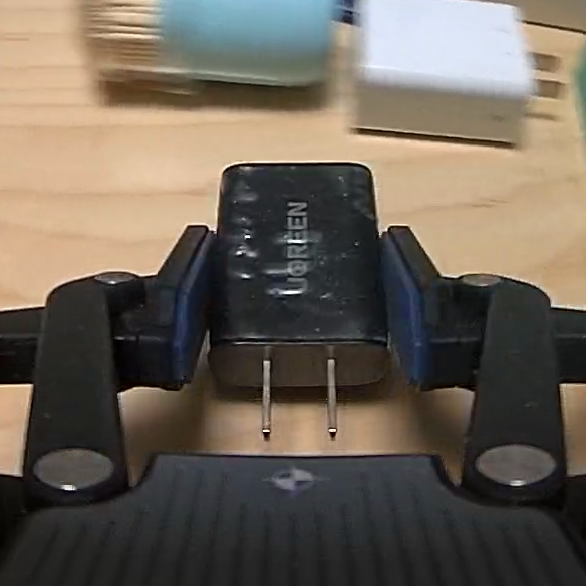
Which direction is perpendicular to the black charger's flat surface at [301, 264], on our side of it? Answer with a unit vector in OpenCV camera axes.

(-0.02, -0.46, -0.89)

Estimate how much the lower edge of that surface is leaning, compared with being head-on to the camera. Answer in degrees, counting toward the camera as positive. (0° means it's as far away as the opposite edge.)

30

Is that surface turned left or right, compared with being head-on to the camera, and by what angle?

Left by 1°

